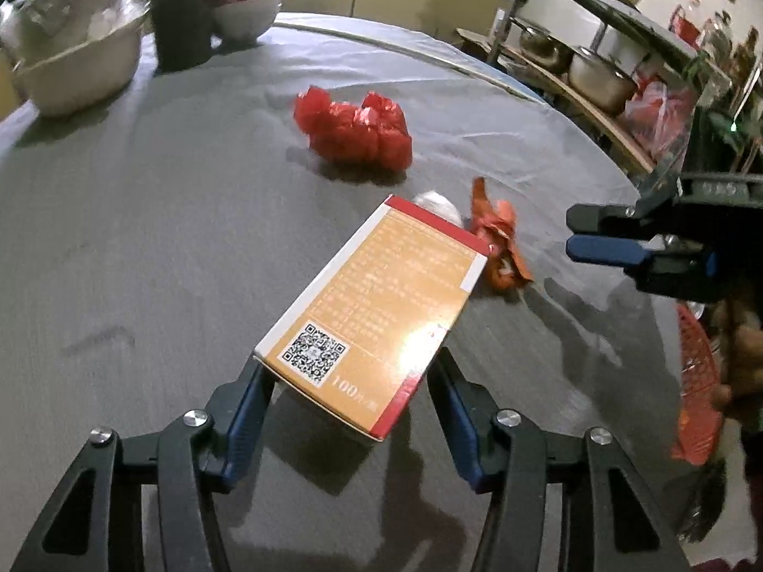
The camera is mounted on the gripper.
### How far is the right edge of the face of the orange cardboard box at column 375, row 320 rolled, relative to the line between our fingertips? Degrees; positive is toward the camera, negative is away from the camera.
-2

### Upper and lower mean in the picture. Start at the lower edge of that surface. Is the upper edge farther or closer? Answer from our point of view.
Farther

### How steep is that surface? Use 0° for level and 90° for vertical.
6°

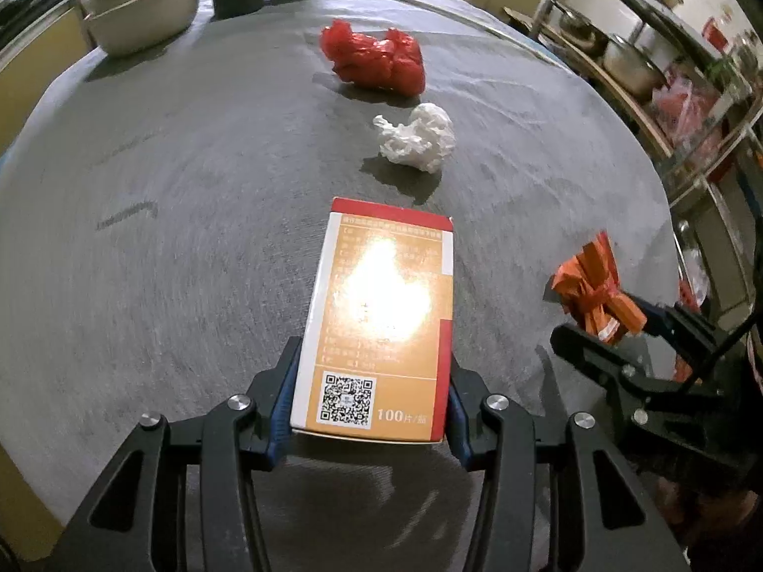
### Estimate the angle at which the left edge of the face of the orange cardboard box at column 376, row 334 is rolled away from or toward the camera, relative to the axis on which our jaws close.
Toward by 4°

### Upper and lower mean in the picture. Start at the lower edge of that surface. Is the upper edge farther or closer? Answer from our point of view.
Farther

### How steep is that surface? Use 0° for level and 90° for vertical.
3°

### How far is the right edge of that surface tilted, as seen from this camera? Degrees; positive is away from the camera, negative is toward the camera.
7

